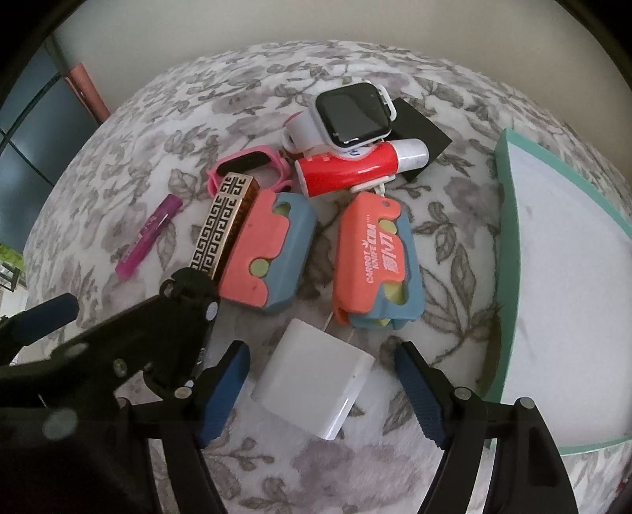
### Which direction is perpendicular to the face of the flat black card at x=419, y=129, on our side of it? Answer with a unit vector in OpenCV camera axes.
[0.10, -0.26, -0.96]

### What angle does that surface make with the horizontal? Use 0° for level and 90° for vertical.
16°

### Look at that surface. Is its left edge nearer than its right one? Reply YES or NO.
YES

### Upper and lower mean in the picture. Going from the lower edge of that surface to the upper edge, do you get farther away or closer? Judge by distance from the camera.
Farther away

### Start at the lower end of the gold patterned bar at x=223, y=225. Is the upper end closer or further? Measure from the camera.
Further

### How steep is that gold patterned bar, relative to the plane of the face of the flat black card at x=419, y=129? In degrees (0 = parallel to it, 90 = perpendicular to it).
6°

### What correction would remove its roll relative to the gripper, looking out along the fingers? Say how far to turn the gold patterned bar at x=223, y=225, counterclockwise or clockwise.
Turn it counterclockwise by 20°

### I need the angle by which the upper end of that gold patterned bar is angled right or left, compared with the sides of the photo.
Right by 22°

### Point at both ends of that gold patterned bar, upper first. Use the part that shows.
x=247, y=174 and x=203, y=278

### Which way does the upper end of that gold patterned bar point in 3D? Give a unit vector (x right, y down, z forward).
[0.32, -0.93, 0.18]

